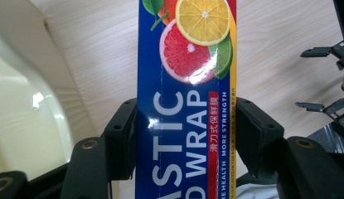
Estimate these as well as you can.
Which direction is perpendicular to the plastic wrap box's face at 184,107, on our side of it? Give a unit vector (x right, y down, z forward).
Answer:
[0.07, -0.01, -1.00]
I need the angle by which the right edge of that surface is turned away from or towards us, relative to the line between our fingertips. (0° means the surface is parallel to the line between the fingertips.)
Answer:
Away by 3°.
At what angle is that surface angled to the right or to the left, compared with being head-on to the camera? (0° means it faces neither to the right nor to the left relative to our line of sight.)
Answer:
Right by 8°.
